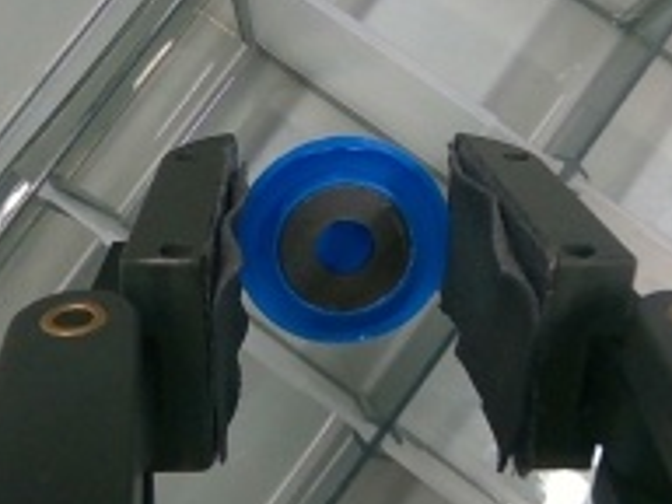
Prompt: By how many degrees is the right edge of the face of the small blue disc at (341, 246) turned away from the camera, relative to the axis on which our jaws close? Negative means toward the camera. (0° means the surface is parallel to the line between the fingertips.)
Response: 1

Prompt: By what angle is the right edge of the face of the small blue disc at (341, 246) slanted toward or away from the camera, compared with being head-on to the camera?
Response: Away by 5°.

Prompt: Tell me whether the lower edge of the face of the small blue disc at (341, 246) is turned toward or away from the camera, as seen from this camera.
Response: Away.

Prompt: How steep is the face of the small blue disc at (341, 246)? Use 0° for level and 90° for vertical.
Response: 14°.

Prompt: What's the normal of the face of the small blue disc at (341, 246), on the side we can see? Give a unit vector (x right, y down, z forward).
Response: x=0.08, y=0.17, z=-0.98

